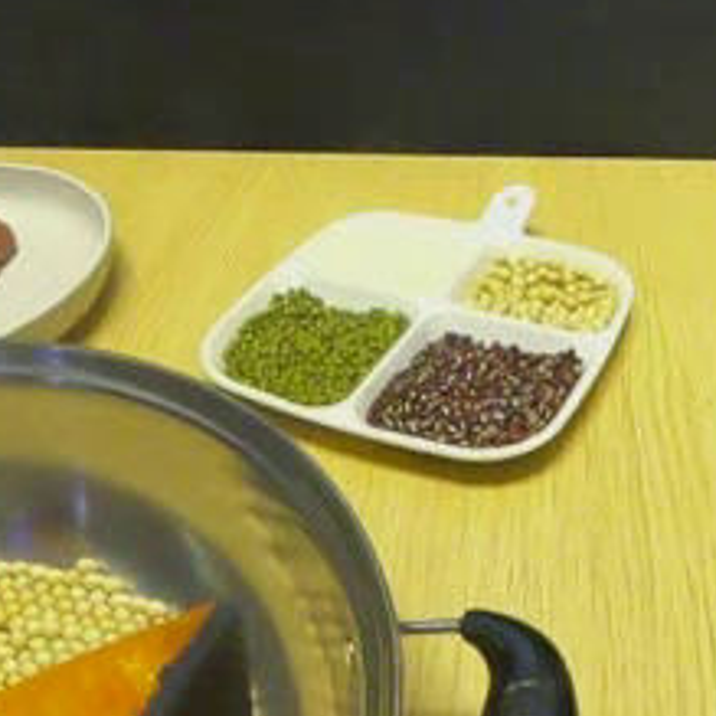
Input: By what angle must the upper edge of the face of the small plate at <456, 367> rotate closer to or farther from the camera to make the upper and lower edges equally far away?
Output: turn it 49 degrees closer to the camera
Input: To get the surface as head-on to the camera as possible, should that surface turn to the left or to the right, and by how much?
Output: turn it 4 degrees to the right
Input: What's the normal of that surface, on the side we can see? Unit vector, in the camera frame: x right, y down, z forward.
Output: (-0.10, -0.76, -0.64)
